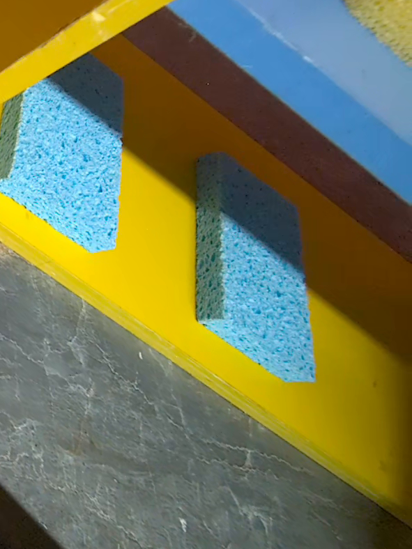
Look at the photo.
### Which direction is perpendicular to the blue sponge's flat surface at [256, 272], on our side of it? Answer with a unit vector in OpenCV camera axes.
[0.86, -0.22, -0.47]

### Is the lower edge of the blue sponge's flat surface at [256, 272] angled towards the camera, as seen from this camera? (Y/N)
Y

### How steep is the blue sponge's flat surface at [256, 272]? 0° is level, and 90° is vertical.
1 degree

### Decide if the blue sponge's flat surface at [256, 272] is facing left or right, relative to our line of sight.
right

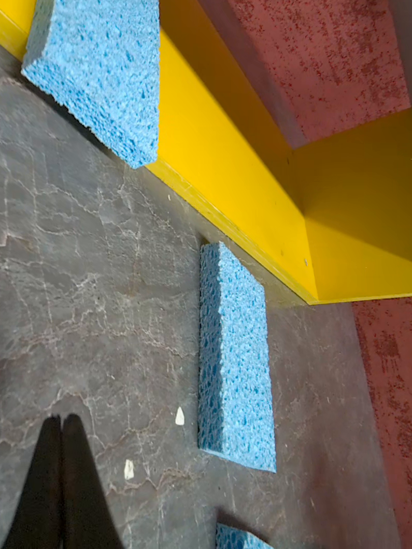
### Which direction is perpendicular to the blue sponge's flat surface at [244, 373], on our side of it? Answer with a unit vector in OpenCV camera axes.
[0.90, -0.17, -0.40]

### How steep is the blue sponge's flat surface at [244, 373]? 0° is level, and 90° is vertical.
0 degrees

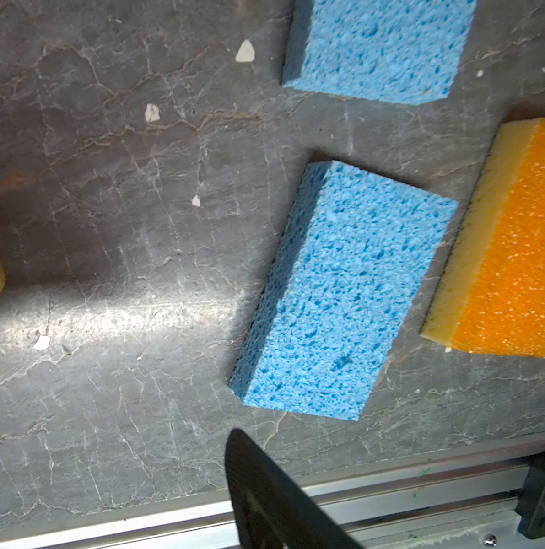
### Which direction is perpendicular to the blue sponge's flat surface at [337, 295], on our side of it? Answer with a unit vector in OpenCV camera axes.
[0.57, 0.27, -0.78]

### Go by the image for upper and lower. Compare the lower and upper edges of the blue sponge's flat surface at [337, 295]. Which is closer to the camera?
upper

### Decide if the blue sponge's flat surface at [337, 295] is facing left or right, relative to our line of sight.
right

